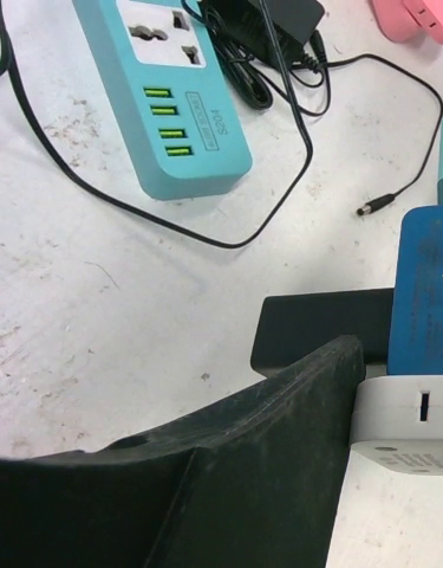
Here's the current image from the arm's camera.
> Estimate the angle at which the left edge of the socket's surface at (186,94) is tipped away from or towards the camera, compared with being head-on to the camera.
20° towards.
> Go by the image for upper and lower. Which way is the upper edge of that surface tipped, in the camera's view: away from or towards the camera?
Away.
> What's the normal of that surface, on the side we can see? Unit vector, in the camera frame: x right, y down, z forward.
[0.32, -0.22, -0.92]
